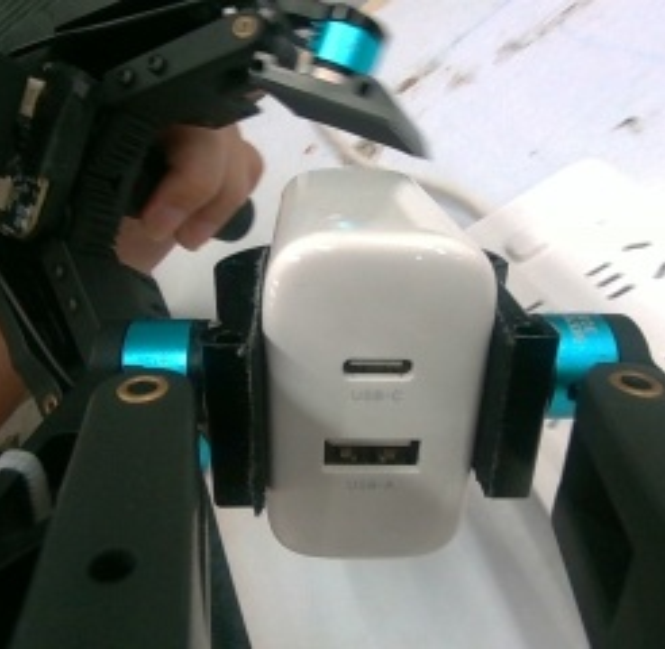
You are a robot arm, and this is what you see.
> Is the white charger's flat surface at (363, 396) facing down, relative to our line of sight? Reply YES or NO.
YES
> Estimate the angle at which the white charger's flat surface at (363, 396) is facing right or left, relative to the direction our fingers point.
left by 1°
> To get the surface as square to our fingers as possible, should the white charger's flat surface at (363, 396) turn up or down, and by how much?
turn it up by 3°
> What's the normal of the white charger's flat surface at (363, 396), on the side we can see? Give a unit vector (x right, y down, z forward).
[0.03, 0.35, -0.94]
